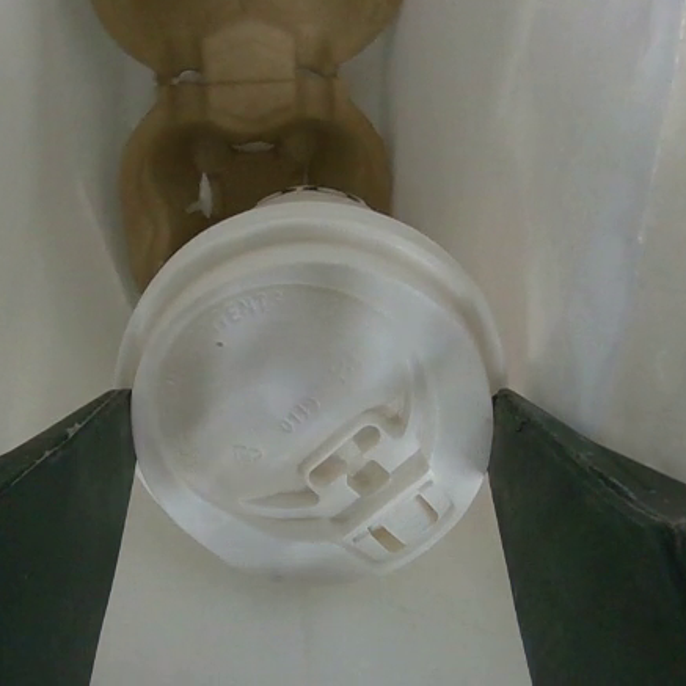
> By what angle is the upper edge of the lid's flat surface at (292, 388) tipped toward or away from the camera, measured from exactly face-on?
25 deg toward the camera
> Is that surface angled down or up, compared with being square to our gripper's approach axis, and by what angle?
31 deg up
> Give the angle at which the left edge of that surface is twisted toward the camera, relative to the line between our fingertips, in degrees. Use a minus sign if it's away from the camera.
-2
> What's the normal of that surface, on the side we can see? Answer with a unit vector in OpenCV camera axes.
x=0.00, y=0.36, z=-0.93
